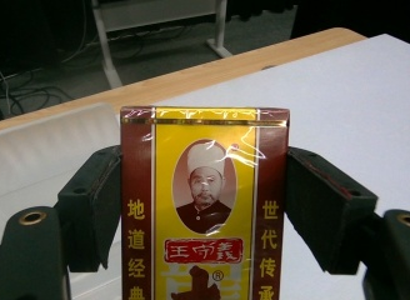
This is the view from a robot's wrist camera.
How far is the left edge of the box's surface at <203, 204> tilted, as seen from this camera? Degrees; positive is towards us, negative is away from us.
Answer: 6
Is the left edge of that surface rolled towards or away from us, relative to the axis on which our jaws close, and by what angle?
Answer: 0 degrees
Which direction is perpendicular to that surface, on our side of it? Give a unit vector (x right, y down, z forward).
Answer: [0.11, 0.05, -0.99]
